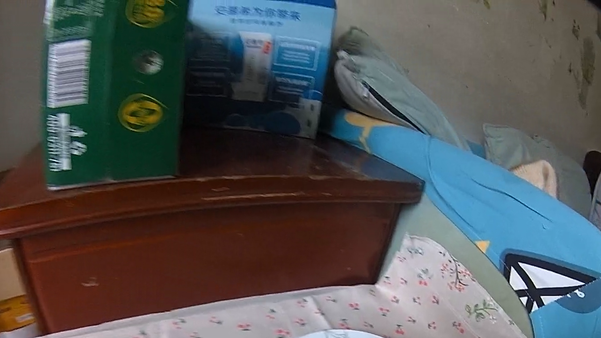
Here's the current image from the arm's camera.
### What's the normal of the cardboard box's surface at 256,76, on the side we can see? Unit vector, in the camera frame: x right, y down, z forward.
(0.05, 0.27, -0.96)

